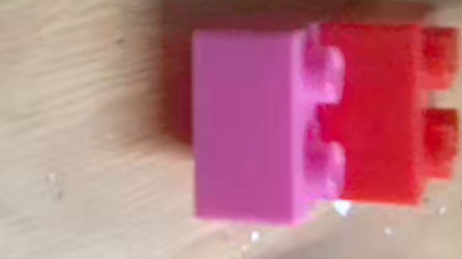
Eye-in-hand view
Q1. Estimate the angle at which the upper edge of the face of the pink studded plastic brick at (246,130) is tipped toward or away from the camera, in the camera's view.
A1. 18 degrees toward.

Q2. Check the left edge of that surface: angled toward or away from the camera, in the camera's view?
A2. Away.

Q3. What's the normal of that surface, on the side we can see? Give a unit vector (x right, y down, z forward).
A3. [-0.40, 0.29, -0.87]

